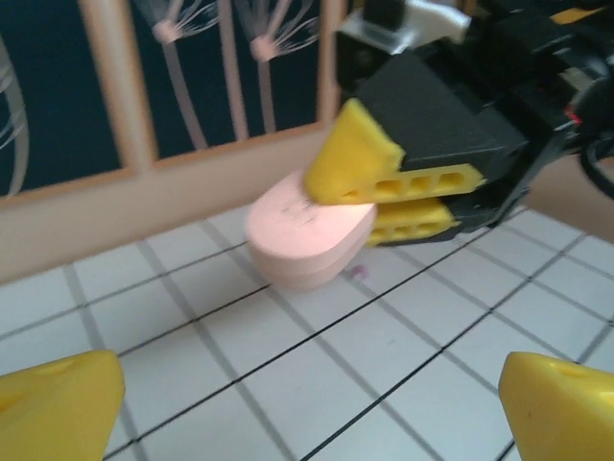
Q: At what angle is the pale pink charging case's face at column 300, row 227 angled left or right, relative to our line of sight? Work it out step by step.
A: Normal (right, down, forward): [0.00, -0.52, -0.85]
Result: left by 1 degree
